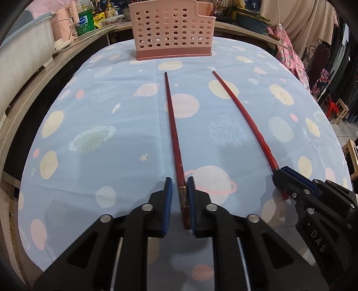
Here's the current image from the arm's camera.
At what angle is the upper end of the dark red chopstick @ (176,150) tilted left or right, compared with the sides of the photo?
8 degrees left
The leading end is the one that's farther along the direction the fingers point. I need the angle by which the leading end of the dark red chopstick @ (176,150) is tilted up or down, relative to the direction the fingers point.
44 degrees up
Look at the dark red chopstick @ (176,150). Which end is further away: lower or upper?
the upper end
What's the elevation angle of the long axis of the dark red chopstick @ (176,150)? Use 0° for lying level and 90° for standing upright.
0 degrees
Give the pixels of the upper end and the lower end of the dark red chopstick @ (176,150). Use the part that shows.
(165,72) and (188,229)
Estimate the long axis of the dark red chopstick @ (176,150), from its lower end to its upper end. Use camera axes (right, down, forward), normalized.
x=-0.14, y=-0.85, z=0.50
